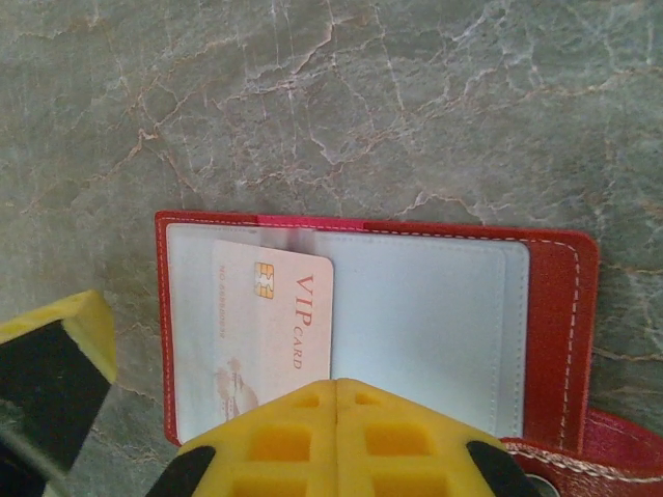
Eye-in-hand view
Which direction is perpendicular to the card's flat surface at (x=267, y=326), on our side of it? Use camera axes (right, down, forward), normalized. (-0.57, 0.08, -0.82)
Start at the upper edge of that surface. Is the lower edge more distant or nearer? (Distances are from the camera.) more distant
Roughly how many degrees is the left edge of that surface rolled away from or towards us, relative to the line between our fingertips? 34° away
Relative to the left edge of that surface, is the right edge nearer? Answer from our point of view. yes
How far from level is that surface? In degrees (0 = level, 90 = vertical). 2°
